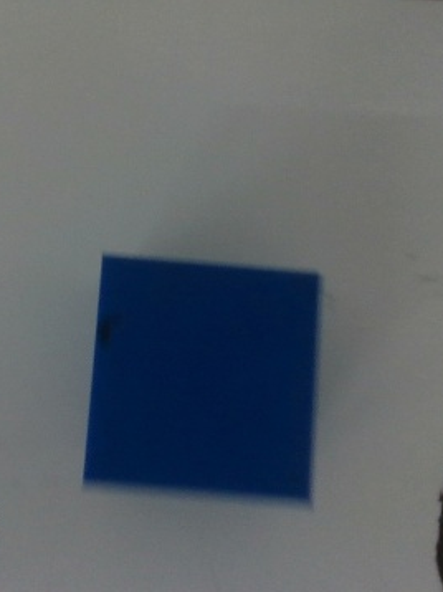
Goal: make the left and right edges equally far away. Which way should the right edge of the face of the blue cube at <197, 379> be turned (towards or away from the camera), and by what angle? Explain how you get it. Normal (right, down, forward): x=0.05, y=-0.15, z=-0.99
Result: Turn it 1 deg towards the camera
